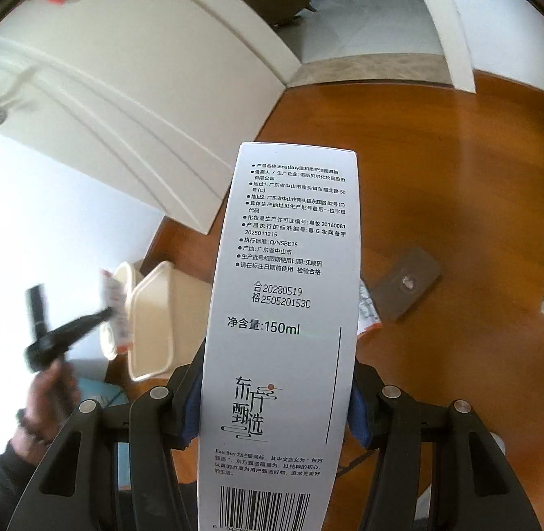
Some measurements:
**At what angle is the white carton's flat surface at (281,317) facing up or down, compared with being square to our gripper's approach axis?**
28° up.

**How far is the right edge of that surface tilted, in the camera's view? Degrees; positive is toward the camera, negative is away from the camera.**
1

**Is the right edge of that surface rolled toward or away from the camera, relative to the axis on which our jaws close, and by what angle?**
3° toward the camera.

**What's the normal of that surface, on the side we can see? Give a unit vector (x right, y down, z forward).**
x=-0.05, y=-0.28, z=-0.96

